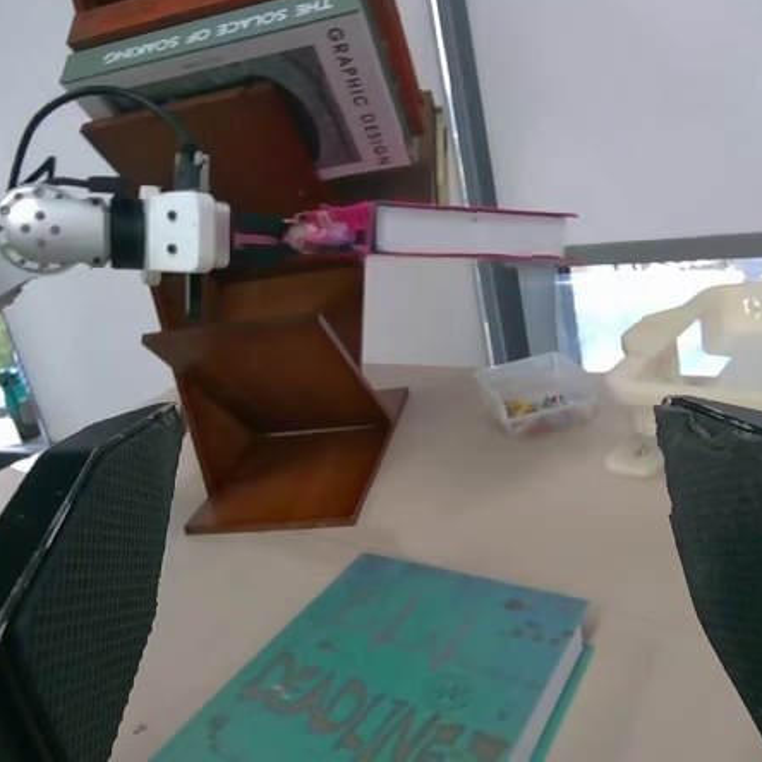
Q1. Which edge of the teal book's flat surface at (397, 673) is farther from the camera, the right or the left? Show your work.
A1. Normal (right, down, forward): x=-0.22, y=-0.92, z=-0.33
Result: left

